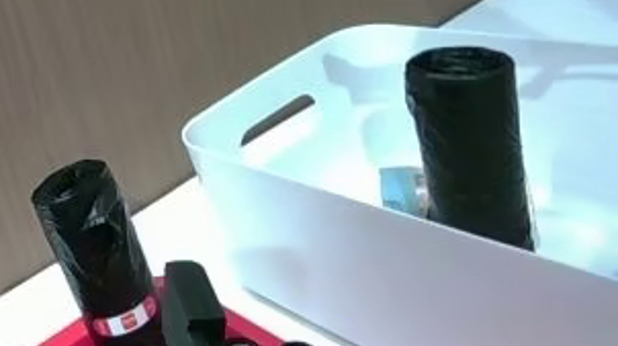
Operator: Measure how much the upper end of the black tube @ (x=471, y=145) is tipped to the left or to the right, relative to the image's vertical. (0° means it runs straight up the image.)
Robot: 8 degrees to the left
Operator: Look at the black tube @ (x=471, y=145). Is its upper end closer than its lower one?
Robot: Yes
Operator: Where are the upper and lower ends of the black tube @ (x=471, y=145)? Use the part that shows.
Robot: (x=456, y=46) and (x=486, y=249)
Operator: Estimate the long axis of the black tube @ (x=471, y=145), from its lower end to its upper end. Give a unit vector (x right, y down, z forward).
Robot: (-0.15, -0.84, -0.53)
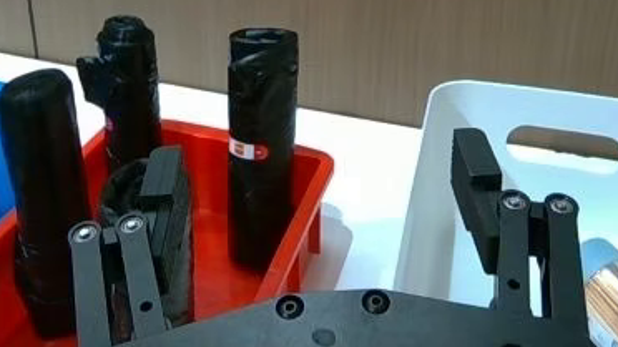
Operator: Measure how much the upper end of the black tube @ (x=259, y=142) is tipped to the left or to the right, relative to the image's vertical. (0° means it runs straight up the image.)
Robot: 1 degree to the right
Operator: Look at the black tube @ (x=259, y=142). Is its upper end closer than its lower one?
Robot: Yes
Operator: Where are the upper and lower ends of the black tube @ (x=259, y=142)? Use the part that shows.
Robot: (x=262, y=28) and (x=256, y=268)
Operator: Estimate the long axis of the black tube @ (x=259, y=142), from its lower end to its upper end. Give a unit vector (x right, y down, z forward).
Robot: (0.04, -0.87, -0.48)
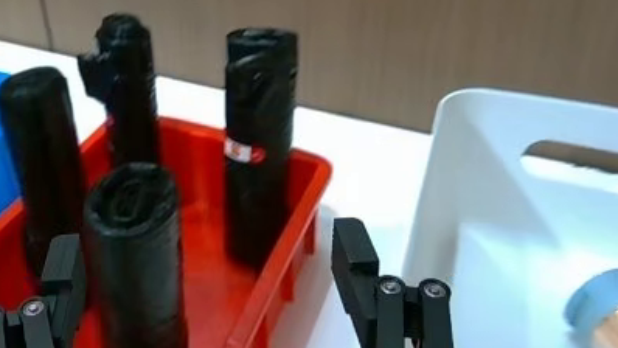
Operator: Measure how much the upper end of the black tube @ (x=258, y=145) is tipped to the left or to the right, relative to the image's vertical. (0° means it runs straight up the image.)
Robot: 3 degrees to the right
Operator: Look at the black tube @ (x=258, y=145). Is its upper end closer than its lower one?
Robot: Yes
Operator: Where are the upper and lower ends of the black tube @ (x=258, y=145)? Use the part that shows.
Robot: (x=264, y=29) and (x=251, y=267)
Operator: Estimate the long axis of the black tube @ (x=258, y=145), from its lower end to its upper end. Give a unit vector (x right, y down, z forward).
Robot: (0.09, -0.86, -0.50)
